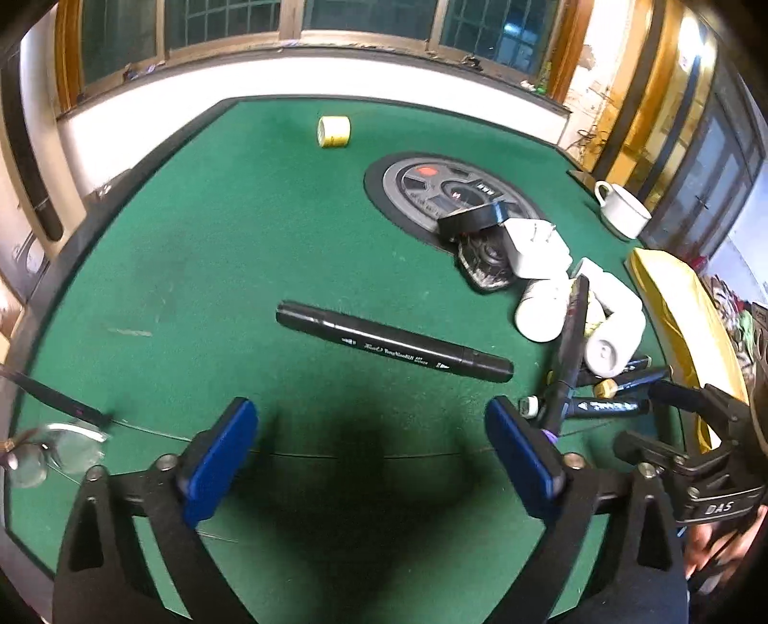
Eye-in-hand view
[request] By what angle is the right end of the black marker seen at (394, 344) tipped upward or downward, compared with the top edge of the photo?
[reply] Down by 15°
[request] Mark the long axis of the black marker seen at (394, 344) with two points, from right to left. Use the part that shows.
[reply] (513, 375) and (276, 309)
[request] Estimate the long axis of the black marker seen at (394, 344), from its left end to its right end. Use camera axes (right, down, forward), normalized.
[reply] [0.96, 0.27, -0.01]
